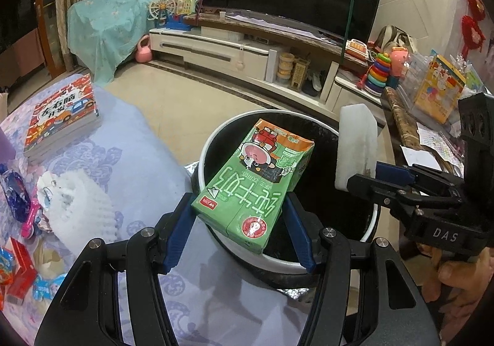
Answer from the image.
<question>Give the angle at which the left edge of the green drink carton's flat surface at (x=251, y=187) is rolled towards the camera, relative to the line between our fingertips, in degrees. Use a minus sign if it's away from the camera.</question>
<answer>-3</answer>
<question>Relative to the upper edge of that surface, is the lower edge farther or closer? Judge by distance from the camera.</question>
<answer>closer</answer>
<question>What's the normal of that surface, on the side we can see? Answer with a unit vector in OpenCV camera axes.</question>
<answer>x=0.01, y=-0.51, z=-0.86</answer>
